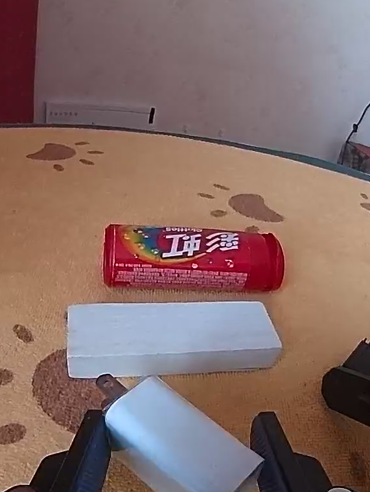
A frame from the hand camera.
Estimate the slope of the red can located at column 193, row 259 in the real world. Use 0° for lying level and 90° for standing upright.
1°
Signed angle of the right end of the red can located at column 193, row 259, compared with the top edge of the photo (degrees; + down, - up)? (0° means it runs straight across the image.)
3
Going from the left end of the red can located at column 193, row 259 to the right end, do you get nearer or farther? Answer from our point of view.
Farther
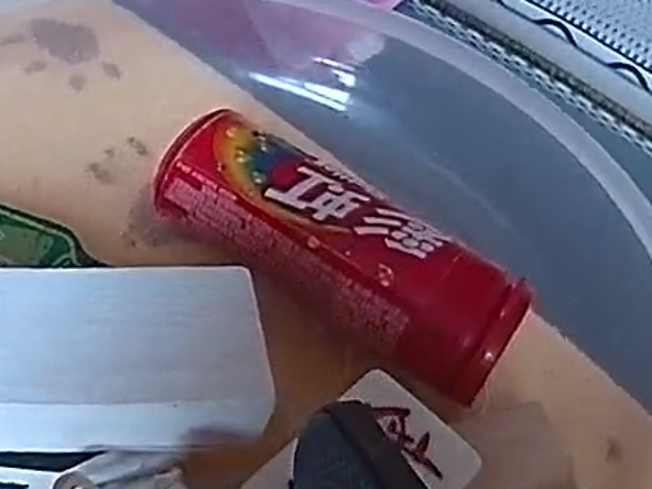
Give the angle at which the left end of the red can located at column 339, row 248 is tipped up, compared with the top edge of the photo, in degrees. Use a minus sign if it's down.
33
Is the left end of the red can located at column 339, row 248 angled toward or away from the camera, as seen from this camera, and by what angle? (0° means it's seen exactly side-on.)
Away by 12°
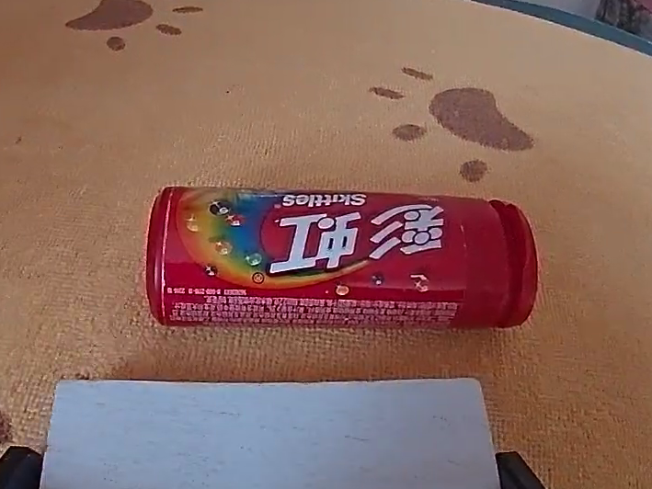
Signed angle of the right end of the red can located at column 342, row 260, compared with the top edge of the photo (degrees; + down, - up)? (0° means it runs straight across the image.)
2
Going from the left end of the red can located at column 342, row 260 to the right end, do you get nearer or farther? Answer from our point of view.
Farther
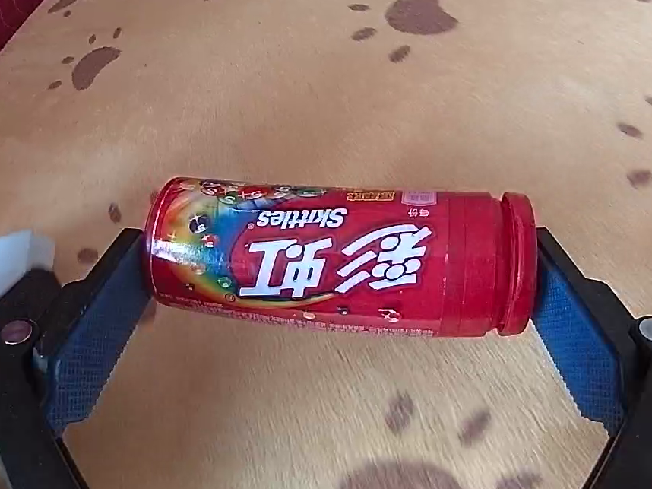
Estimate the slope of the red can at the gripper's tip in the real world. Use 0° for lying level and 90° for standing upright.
7°
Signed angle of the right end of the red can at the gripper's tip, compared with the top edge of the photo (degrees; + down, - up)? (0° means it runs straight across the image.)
5
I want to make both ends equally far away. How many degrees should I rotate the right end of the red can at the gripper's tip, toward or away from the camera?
Turn it away from the camera by 8°
